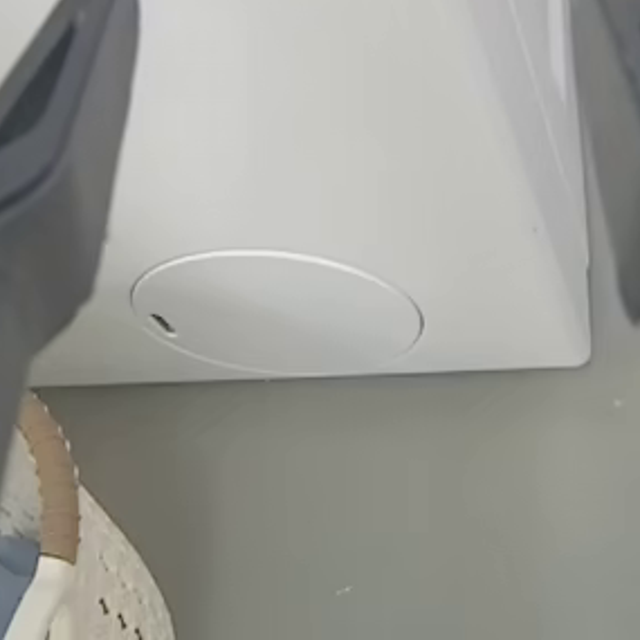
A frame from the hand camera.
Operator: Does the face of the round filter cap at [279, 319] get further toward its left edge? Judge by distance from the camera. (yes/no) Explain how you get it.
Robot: Normal (right, down, forward): [-0.10, 0.92, -0.39]
Result: Yes
